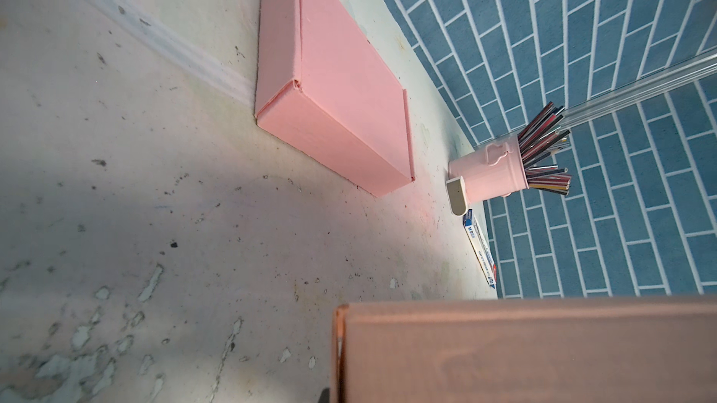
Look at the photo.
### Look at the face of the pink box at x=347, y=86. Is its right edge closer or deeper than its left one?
deeper

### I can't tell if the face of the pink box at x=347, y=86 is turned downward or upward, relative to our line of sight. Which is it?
upward

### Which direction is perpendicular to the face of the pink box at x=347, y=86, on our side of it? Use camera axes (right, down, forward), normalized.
[0.80, -0.26, -0.54]

